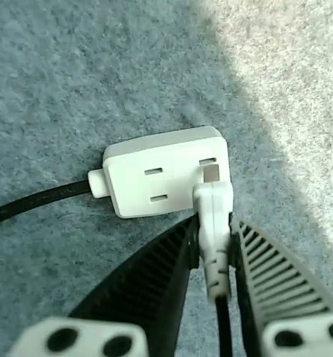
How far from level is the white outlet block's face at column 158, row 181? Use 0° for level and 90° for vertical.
4°.

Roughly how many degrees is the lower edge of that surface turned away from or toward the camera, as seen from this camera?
Away from the camera by 24°.

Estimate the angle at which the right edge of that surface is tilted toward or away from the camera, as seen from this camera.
Away from the camera by 1°.

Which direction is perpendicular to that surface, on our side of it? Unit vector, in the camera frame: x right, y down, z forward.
x=0.04, y=0.39, z=-0.92

